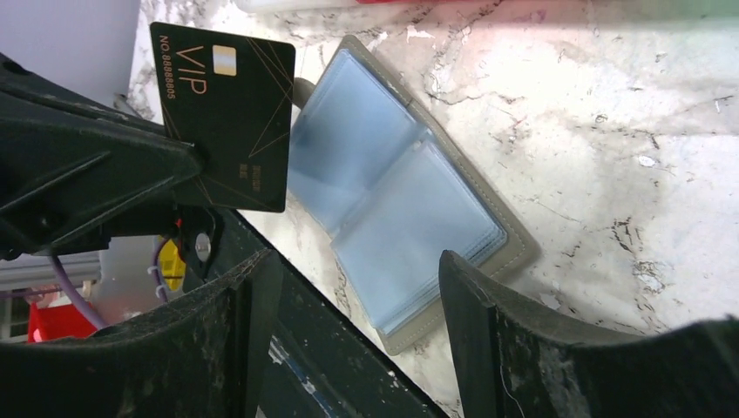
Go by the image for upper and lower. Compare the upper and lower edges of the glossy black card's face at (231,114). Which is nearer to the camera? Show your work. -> Normal (right, down, forward): x=0.10, y=0.61, z=-0.79
Result: Upper
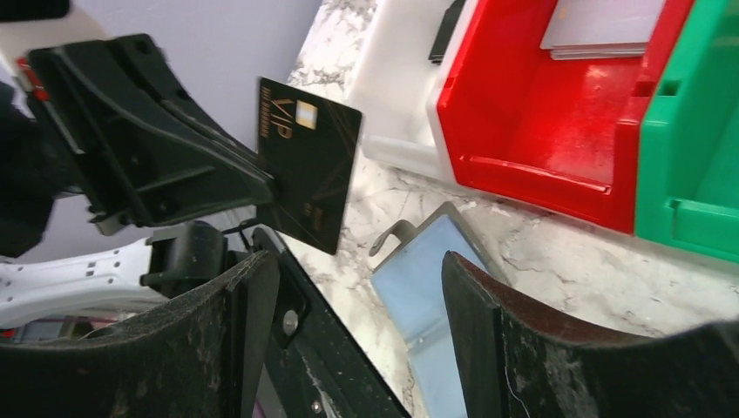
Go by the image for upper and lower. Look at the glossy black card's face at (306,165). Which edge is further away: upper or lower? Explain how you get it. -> Normal (right, down, forward): x=-0.36, y=0.47, z=-0.80
Result: Lower
